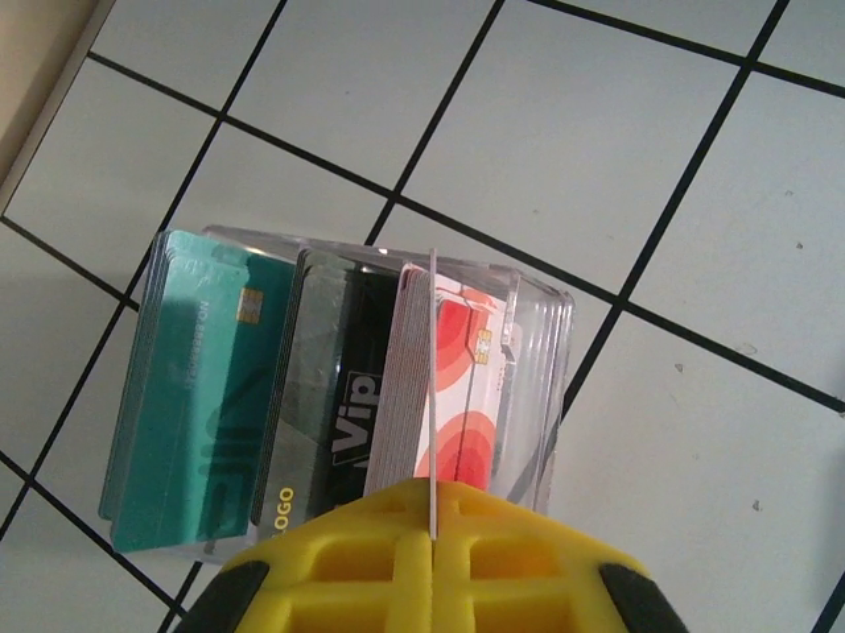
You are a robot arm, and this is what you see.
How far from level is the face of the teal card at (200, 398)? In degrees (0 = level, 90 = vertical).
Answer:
60 deg.
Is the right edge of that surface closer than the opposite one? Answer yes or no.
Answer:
No.
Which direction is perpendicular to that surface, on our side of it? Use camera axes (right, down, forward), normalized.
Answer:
x=0.70, y=0.04, z=-0.71
